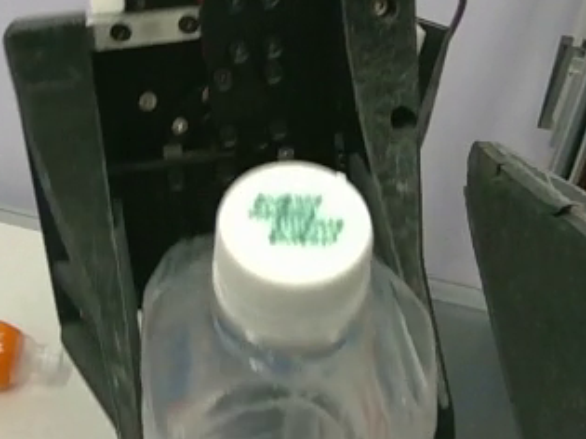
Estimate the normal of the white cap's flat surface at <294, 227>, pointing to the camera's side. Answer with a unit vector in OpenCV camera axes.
[0.01, -0.67, -0.74]

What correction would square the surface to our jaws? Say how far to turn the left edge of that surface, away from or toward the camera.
turn it toward the camera by 1°

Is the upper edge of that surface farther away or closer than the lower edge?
farther away

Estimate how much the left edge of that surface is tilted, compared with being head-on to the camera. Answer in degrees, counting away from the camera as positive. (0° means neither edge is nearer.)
-1

